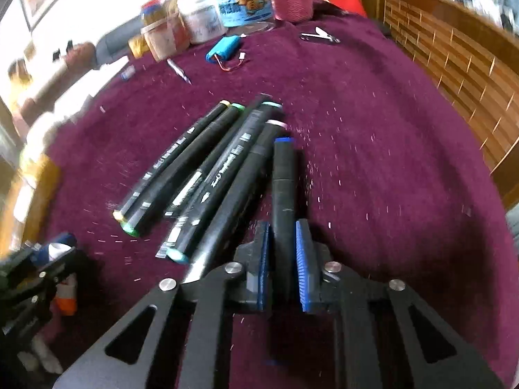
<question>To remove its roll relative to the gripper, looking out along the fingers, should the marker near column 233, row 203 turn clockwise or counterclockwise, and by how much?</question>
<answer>turn it counterclockwise by 31°</answer>
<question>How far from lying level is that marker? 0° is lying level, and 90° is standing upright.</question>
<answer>2°</answer>
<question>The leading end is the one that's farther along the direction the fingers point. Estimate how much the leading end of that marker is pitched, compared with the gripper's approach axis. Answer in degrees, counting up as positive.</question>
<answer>44</answer>
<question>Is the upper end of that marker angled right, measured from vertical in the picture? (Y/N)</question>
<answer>Y</answer>
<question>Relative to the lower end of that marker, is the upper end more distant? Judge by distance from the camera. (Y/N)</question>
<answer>Y</answer>
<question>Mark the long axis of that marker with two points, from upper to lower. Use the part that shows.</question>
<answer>column 280, row 121 and column 190, row 286</answer>
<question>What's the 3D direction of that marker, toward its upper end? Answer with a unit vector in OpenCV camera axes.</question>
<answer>(0.42, -0.83, 0.37)</answer>
